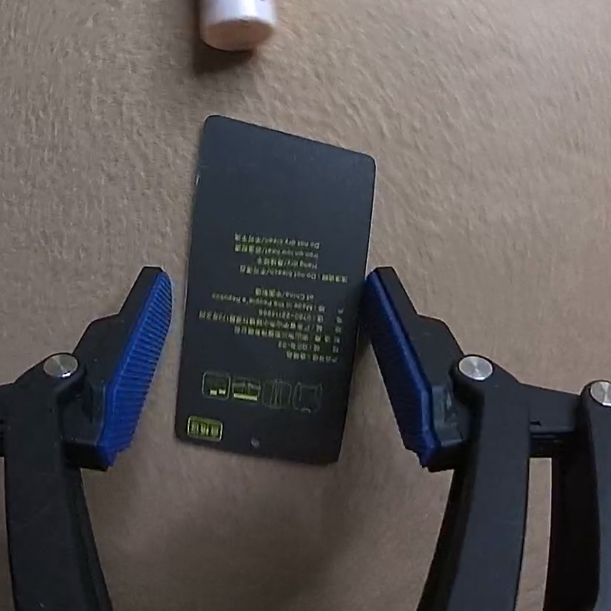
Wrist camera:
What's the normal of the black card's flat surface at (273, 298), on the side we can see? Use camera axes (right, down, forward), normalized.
(0.03, 0.18, -0.98)
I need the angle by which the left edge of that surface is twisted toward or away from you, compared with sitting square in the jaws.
Away from me by 4 deg
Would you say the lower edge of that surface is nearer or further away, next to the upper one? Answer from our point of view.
Further away
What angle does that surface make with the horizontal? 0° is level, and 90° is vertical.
0 deg
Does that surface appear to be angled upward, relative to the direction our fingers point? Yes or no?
Yes
